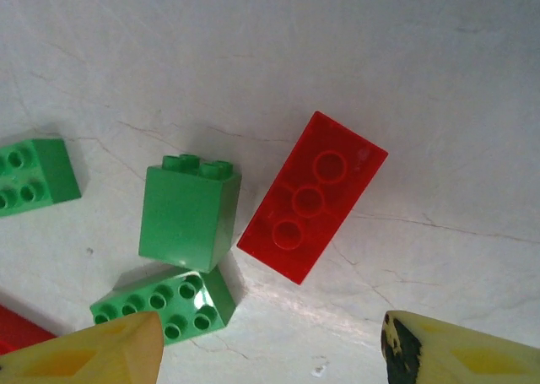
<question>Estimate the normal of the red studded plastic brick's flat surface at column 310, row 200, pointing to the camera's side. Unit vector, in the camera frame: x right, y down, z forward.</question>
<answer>(-0.13, 0.18, -0.98)</answer>
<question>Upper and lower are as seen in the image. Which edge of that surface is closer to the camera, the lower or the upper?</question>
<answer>The upper edge.</answer>
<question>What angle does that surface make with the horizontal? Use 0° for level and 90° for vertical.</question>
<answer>2°.</answer>
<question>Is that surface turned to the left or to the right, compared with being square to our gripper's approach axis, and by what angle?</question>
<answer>To the left by 8°.</answer>
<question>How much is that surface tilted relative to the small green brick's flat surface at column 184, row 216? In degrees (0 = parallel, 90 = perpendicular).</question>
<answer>4°.</answer>
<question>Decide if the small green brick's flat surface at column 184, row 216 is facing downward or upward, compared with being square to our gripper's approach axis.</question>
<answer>Upward.</answer>
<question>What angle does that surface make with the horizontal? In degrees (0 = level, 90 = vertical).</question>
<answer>3°.</answer>
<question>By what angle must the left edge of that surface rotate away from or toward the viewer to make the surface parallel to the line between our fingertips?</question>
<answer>Turn it toward the viewer by 6°.</answer>
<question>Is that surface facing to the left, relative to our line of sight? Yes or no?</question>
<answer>Yes.</answer>
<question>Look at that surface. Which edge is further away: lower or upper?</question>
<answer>The lower edge.</answer>
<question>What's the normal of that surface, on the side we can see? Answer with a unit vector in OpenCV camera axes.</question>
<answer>(-0.10, 0.12, -0.99)</answer>
